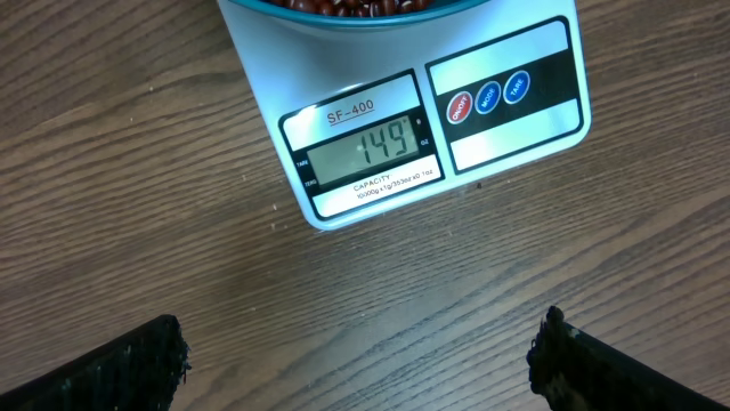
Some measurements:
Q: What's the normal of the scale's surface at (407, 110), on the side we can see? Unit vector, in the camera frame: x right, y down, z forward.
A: (0.05, 0.29, -0.96)
